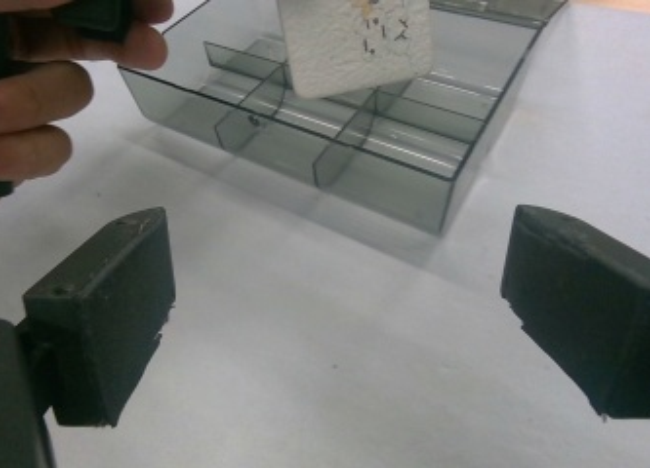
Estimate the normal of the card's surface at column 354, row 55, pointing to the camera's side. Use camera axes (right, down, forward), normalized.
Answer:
[0.05, 0.52, -0.86]
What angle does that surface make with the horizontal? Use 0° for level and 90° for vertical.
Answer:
67°
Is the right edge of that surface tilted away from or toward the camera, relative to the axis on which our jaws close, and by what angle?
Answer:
Away from the camera by 1°
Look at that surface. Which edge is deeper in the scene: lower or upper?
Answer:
The lower edge
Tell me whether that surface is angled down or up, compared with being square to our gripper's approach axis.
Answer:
Down
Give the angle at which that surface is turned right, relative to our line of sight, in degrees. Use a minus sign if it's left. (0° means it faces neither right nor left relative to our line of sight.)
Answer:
7
